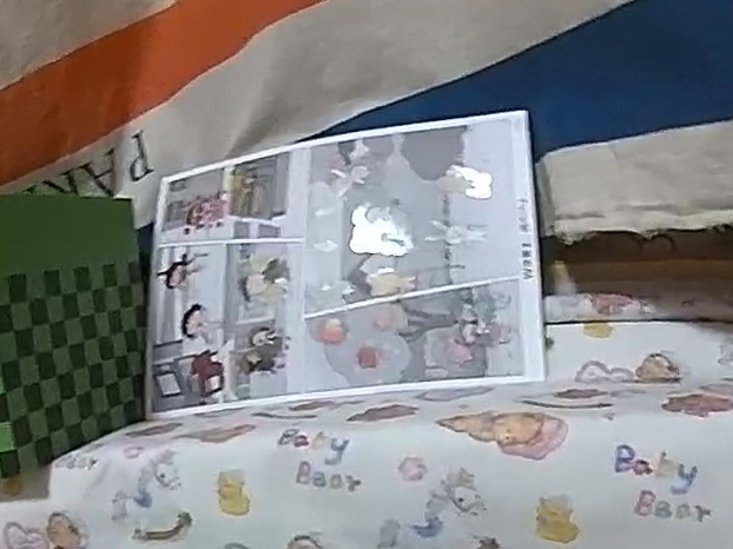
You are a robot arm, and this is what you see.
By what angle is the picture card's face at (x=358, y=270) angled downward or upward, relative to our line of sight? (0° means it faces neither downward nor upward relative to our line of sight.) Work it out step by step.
Normal (right, down, forward): [-0.26, -0.34, -0.90]
Result: up by 21 degrees
